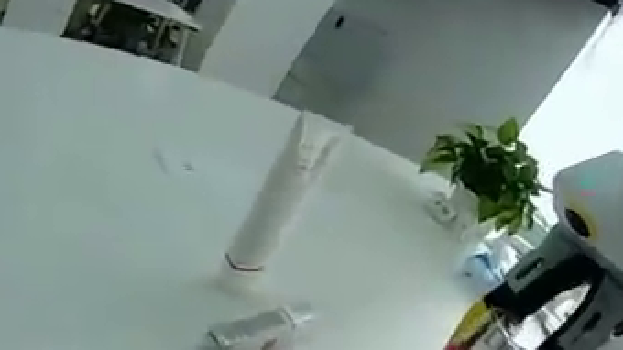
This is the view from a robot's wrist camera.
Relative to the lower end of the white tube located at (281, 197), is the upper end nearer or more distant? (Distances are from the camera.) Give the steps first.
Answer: Ends: upper (328, 116); lower (237, 279)
Axis, lower to upper (right, down, forward): [0.48, -0.82, -0.30]
Result: Nearer.
